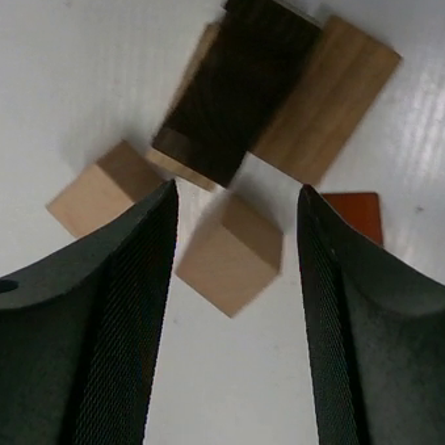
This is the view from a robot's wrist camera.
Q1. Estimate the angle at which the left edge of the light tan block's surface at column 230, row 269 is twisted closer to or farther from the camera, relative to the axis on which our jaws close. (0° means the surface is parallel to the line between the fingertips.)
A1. farther by 6 degrees

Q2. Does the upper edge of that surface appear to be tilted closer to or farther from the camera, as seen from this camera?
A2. closer

